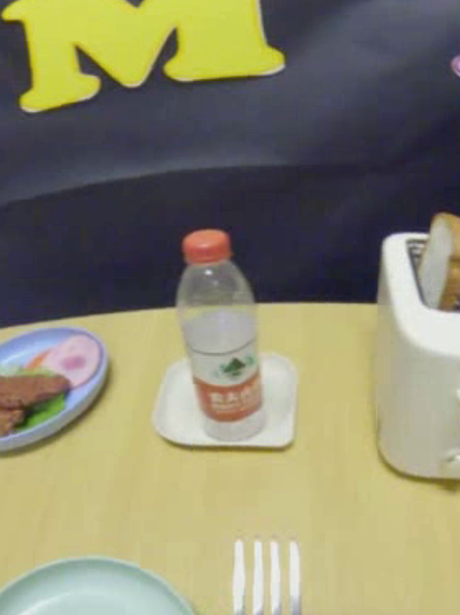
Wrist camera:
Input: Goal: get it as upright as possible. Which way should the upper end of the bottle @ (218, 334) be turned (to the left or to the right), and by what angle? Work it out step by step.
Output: Ends: upper (203, 229); lower (235, 440)
Axis, lower to upper (right, down, forward): (-0.10, -0.88, -0.46)
Up: (-0.09, -0.85, -0.53)
Result: 0°
